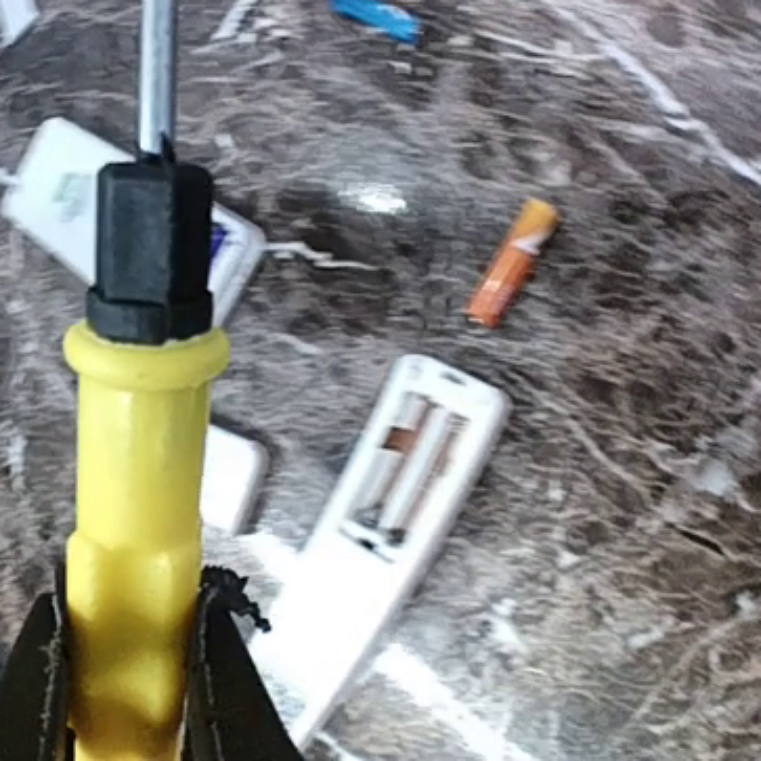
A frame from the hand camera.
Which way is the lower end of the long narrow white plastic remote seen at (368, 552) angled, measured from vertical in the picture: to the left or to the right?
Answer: left
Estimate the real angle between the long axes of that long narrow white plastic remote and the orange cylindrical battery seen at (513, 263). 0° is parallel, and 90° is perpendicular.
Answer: 10°
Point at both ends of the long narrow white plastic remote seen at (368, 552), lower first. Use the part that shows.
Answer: (260, 724) and (459, 371)
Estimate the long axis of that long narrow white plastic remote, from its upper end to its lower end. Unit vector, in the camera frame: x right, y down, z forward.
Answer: [-0.43, 0.90, 0.00]
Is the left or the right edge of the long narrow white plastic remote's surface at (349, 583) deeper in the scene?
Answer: left
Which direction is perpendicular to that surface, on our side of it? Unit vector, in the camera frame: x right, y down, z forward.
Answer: [-0.34, -0.10, -0.94]
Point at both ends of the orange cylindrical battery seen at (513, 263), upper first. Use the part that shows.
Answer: (546, 202) and (478, 322)
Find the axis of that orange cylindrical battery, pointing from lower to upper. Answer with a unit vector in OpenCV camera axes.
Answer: [0.54, -0.83, -0.11]
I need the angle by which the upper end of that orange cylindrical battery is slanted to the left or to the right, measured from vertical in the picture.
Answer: right by 29°
